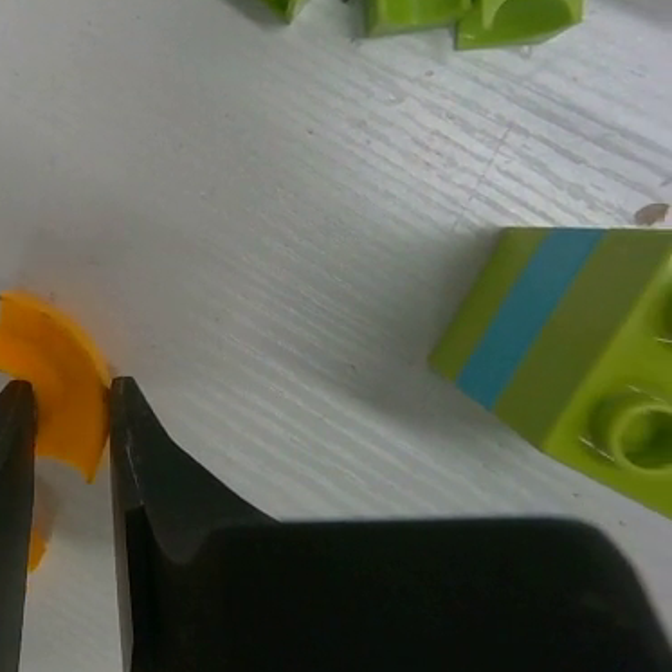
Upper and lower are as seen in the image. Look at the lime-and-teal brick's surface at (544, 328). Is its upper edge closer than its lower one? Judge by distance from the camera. no
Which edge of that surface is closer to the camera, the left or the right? right
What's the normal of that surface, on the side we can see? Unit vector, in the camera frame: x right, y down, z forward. (-0.87, -0.45, -0.18)
